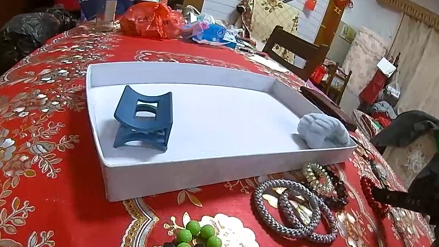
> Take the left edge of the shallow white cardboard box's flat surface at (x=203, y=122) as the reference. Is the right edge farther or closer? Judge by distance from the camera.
Farther.
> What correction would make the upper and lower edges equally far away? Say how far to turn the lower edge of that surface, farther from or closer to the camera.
Turn it 60 degrees farther from the camera.
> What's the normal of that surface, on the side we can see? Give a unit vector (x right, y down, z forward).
(0.30, -0.83, -0.46)
